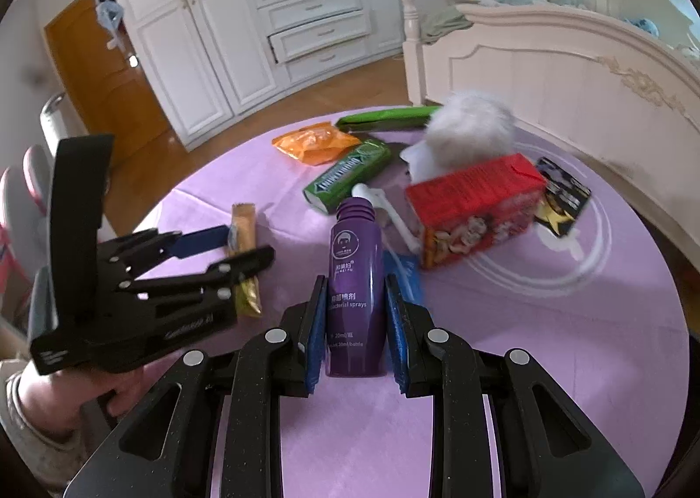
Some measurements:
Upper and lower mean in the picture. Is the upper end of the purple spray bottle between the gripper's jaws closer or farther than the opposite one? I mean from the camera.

Farther.

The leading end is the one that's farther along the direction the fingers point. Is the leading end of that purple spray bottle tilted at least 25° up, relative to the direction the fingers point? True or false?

True.

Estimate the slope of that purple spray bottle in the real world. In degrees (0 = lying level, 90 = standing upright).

9°.

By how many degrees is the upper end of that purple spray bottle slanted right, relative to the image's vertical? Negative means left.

-1

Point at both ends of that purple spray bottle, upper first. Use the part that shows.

x=354, y=197 and x=356, y=376

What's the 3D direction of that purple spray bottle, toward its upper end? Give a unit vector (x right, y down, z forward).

x=0.00, y=-0.91, z=0.42

